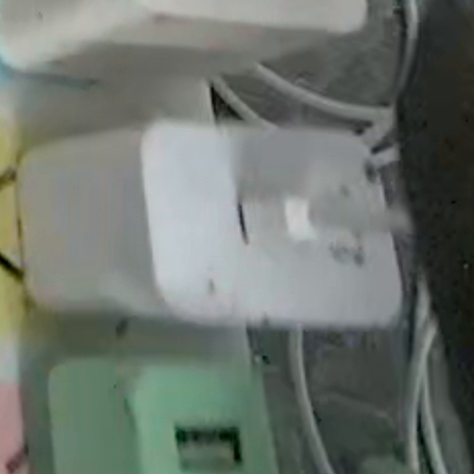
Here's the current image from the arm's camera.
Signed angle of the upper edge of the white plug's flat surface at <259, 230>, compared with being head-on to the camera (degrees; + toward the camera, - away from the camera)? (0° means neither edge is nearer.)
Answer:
-1
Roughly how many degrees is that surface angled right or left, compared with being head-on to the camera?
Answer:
Right by 29°.
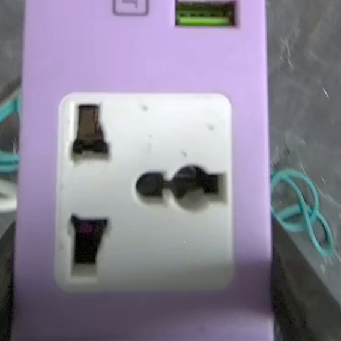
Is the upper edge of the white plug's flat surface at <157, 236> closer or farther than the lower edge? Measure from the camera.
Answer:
Closer.
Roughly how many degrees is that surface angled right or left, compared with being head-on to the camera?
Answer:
Right by 7°.
